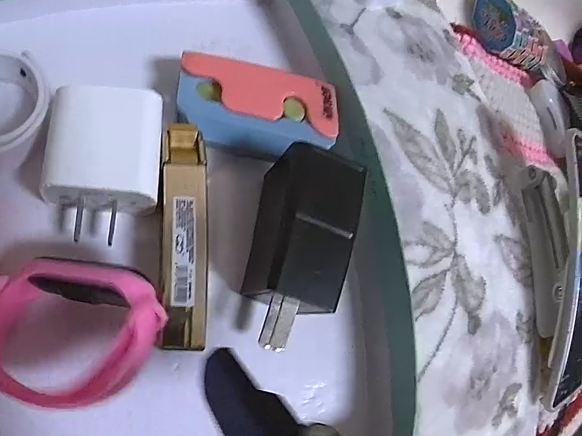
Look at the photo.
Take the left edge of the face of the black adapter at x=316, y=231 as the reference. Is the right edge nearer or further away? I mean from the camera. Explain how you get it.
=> Normal (right, down, forward): [0.38, -0.17, -0.91]
Result: further away
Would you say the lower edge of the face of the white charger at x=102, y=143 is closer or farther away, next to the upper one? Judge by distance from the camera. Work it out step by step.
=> Normal (right, down, forward): [0.41, -0.25, -0.88]
Result: closer
